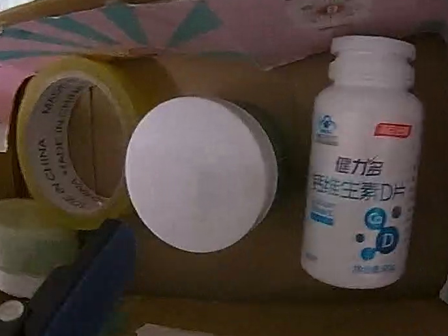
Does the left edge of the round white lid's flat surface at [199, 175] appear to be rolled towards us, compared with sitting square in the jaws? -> no
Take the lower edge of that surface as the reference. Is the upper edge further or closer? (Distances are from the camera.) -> closer
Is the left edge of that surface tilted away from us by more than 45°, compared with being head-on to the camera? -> no
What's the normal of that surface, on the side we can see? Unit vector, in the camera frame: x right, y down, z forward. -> (-0.40, 0.15, -0.90)
